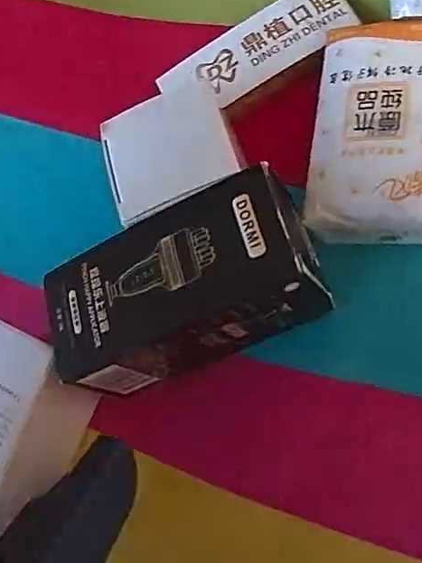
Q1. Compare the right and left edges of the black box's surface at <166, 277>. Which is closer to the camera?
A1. The right edge

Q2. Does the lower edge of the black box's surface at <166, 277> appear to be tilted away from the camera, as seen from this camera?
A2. Nope

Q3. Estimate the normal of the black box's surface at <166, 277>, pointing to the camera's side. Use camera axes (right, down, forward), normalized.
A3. [-0.39, -0.21, -0.90]

